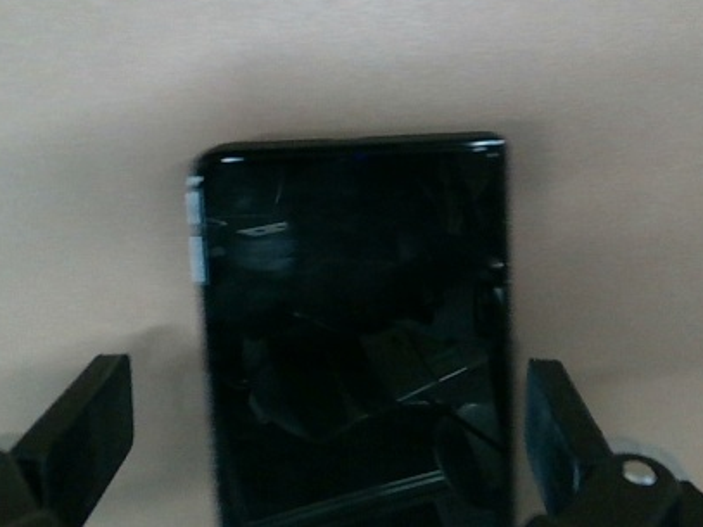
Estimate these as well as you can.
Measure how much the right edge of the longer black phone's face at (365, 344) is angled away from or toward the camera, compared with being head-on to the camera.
Away by 3°.

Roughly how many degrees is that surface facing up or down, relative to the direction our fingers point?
0°.

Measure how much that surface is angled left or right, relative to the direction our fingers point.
Right by 3°.

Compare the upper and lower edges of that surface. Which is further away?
Lower.

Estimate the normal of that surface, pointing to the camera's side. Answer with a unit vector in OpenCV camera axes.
(0.02, 0.30, -0.95)

